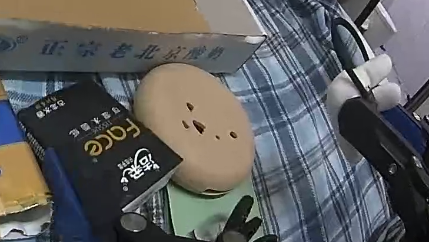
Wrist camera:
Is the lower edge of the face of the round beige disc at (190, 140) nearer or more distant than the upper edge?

nearer

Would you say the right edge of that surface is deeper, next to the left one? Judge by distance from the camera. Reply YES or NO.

YES

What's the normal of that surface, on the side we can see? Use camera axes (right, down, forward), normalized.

[0.61, -0.56, -0.56]

